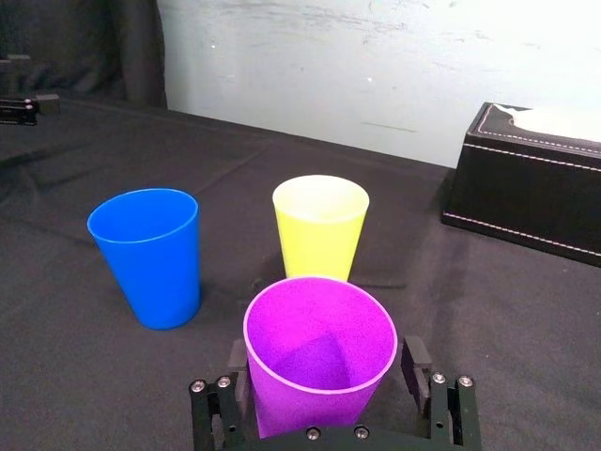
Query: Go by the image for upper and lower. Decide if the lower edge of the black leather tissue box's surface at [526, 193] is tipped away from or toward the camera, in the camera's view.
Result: Away from the camera.
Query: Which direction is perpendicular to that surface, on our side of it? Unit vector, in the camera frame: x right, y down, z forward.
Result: x=-0.50, y=0.48, z=-0.72
